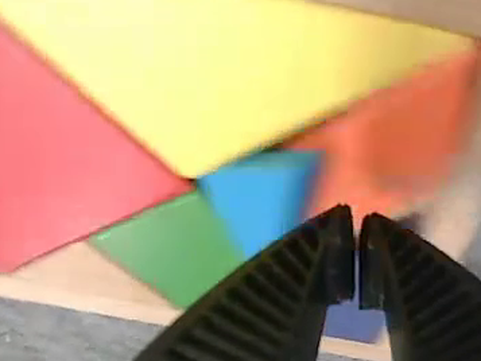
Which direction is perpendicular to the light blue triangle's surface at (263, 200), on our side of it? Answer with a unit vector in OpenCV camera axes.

[-0.23, 0.67, -0.70]

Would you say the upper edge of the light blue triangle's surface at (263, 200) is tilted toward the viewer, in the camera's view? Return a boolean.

true

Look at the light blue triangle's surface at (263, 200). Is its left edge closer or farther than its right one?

farther

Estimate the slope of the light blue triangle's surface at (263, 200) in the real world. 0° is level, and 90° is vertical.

1°

